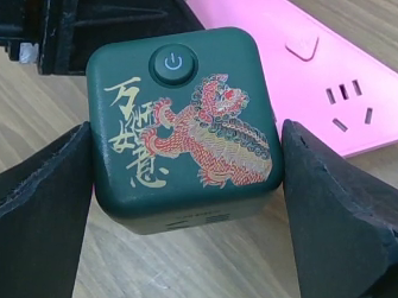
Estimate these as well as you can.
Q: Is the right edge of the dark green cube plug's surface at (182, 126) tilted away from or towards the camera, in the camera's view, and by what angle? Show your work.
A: Normal (right, down, forward): (0.03, -0.26, -0.97)
Result: 0°
